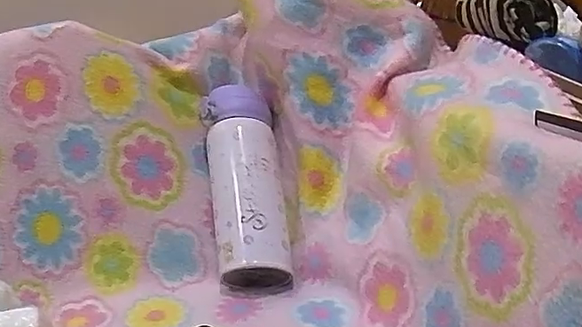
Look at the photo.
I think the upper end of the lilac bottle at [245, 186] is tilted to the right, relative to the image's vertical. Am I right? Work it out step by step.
Ends: upper [227, 85]; lower [260, 290]
Result: nope
